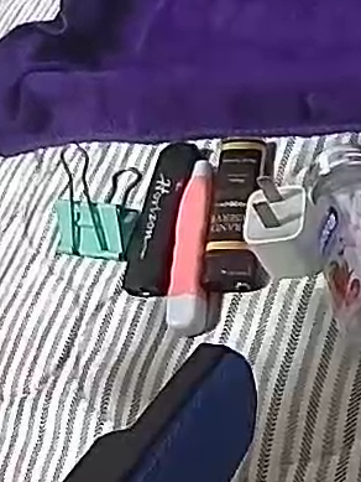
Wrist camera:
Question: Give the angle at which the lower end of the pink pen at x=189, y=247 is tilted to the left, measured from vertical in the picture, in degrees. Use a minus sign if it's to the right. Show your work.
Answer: Ends: lower x=183, y=335; upper x=199, y=159
Result: 5

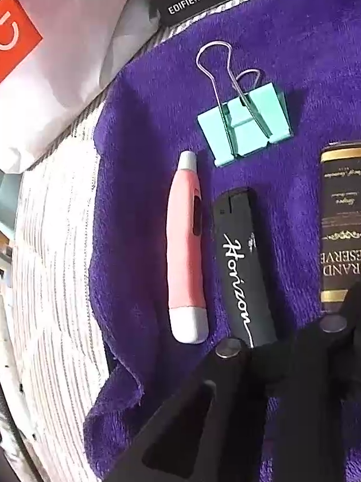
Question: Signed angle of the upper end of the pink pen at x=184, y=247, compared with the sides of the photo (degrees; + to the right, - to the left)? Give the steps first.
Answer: Ends: upper x=189, y=151; lower x=192, y=343
Result: -1

